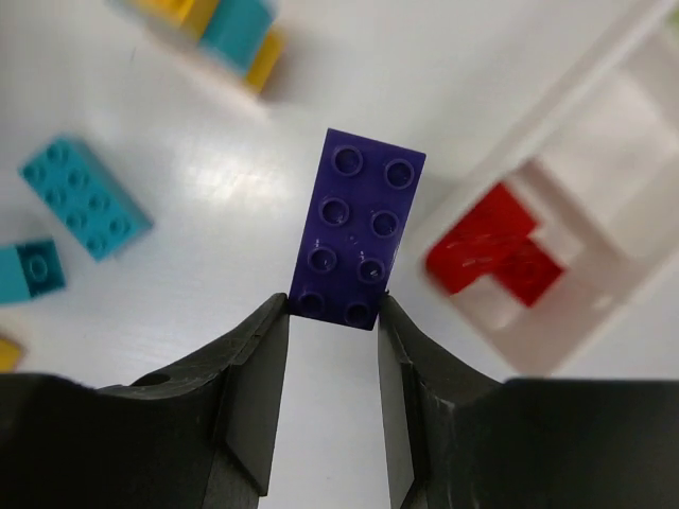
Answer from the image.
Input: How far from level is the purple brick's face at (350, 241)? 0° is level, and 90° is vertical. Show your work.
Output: Normal (right, down, forward): x=0.06, y=0.29, z=-0.96
Up: x=0.03, y=0.15, z=-0.99
Result: 9°
